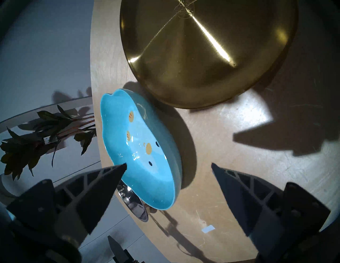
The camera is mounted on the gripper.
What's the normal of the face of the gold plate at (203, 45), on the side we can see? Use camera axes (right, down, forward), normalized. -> x=-0.66, y=0.31, z=-0.69
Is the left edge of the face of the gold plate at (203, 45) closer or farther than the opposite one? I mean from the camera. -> Farther
